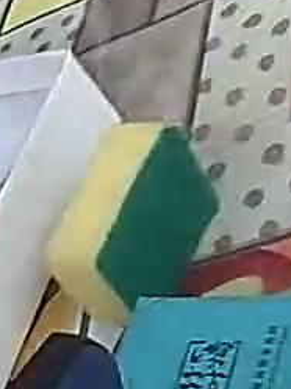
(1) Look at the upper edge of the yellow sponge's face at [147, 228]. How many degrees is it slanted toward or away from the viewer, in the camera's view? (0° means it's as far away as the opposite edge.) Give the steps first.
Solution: Normal (right, down, forward): x=0.75, y=0.08, z=-0.66
Result: 9 degrees toward
